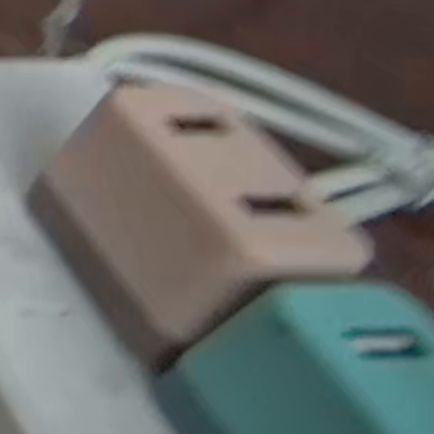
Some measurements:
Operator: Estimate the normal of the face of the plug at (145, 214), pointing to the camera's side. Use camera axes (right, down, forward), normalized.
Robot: (-0.75, 0.12, -0.65)
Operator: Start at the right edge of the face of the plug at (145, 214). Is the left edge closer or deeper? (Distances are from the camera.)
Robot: deeper
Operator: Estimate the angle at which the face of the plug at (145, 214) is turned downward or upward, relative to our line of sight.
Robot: 10° down
